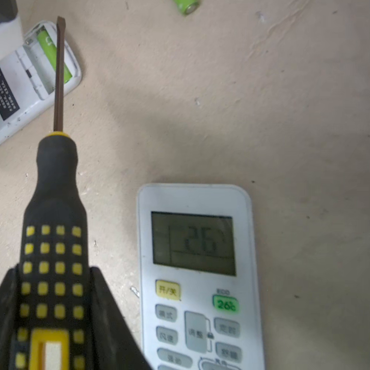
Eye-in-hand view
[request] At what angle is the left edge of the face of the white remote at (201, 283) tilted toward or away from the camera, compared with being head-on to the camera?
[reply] 2 degrees away from the camera
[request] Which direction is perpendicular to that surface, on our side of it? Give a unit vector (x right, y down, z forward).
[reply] x=-0.05, y=-0.01, z=-1.00
